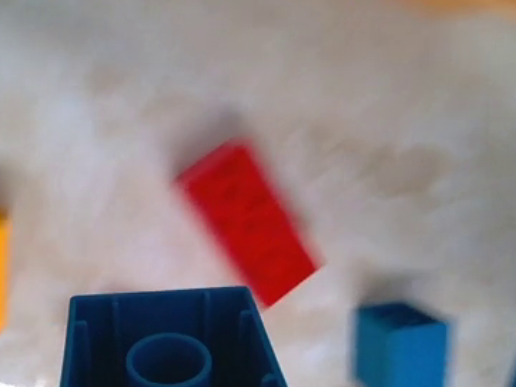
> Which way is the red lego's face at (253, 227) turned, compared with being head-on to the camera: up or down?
down
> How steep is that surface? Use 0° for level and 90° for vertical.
1 degree
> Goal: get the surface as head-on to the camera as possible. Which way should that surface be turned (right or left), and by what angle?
turn it left by 22 degrees
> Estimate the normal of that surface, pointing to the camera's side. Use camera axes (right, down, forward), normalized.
[0.38, 0.12, -0.92]
